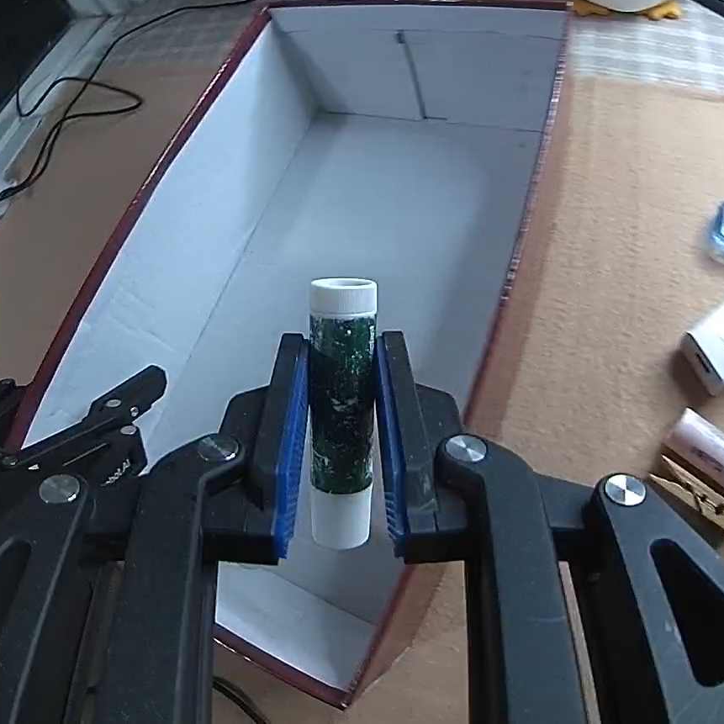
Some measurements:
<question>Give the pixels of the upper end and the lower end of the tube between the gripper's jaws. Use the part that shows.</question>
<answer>x=344, y=277 and x=340, y=550</answer>
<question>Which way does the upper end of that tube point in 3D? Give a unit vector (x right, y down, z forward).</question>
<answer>[0.02, -0.95, -0.33]</answer>
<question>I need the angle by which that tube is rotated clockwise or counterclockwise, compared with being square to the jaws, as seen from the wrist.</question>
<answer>0 degrees</answer>
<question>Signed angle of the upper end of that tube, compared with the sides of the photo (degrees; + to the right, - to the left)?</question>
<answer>1</answer>
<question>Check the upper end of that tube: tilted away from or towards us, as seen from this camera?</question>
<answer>towards us</answer>
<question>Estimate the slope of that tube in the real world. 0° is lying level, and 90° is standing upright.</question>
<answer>36 degrees</answer>
